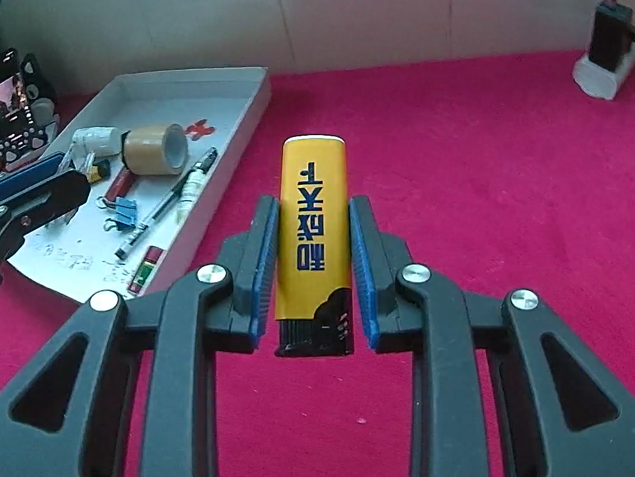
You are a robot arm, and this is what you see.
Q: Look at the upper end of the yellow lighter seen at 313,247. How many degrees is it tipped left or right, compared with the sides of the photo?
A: 0°
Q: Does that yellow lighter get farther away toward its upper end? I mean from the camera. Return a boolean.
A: True
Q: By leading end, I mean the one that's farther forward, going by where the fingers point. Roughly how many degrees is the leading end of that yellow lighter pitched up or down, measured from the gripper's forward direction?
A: 39° up
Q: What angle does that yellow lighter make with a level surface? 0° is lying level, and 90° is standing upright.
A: 17°
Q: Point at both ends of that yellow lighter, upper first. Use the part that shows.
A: 312,135 and 314,356
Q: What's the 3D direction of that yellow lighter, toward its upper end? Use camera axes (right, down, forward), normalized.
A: x=-0.01, y=-0.96, z=0.27
